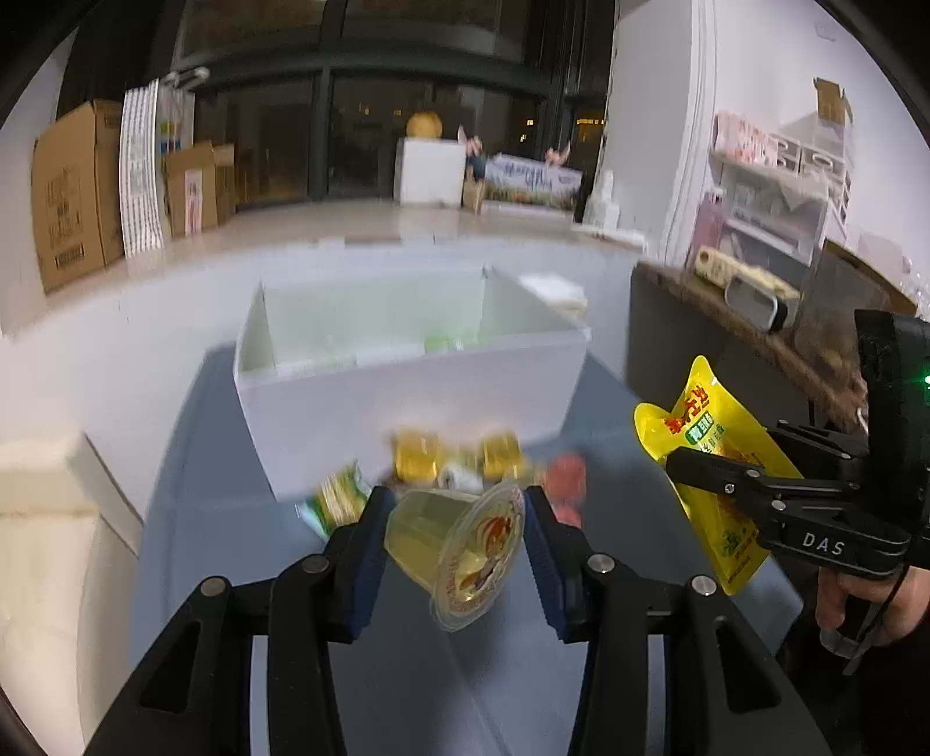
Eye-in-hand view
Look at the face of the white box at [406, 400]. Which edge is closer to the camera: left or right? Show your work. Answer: Normal (right, down, forward): [0.39, 0.57, -0.72]
Result: left
